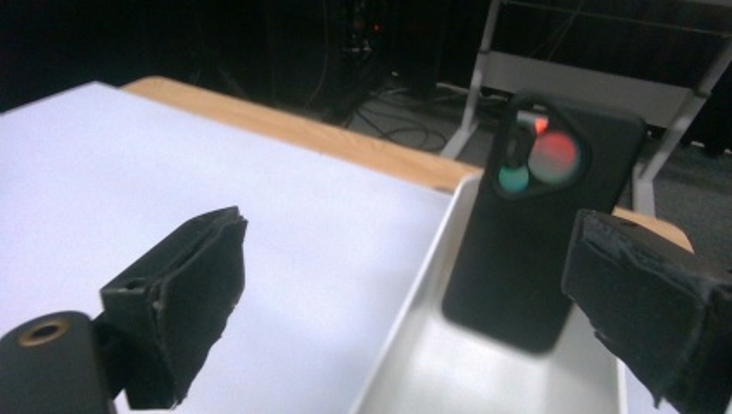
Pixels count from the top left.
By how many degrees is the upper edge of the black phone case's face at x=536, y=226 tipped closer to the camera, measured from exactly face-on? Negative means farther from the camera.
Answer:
14
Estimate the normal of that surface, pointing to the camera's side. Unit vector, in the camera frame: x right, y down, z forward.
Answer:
[-0.35, 0.20, -0.91]
